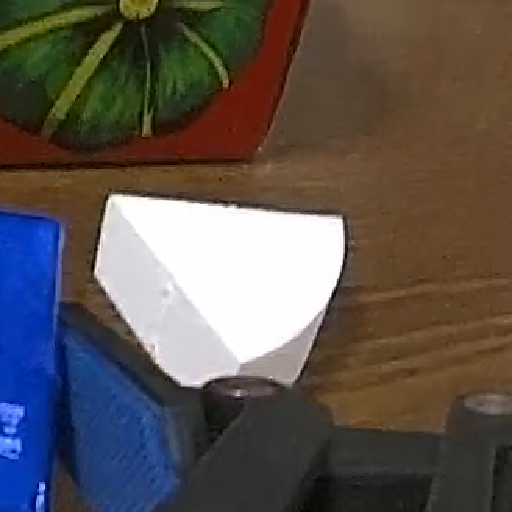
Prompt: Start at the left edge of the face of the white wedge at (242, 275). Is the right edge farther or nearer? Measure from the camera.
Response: Farther.

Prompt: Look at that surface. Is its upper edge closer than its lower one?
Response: No.

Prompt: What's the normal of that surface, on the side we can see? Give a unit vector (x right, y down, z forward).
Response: x=0.22, y=-0.73, z=-0.65

